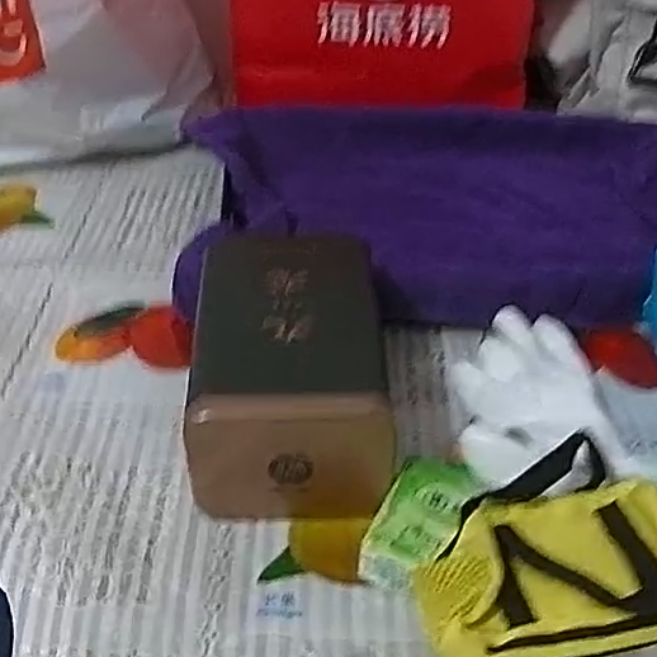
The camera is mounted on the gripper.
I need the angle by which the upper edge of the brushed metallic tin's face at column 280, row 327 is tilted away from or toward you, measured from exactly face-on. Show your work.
Normal (right, down, forward): x=0.01, y=-0.76, z=-0.65
Result: 50° away
